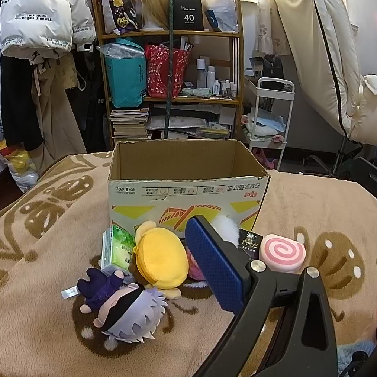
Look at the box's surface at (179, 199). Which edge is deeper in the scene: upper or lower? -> Lower
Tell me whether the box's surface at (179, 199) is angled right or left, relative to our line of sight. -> Right
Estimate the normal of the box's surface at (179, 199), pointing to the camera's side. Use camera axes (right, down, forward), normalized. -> [0.19, 0.58, -0.79]
